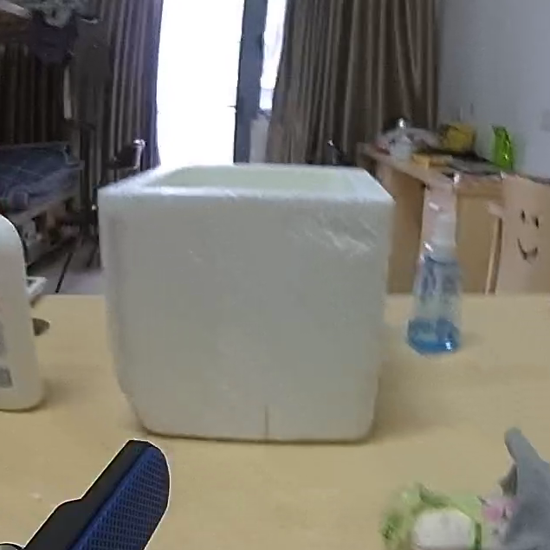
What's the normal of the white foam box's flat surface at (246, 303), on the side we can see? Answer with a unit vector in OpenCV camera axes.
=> [-0.05, 0.30, -0.95]
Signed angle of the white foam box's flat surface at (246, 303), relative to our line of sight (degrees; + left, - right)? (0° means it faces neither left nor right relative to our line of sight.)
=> 6
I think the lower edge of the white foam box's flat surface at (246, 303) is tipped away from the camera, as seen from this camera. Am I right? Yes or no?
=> Yes.
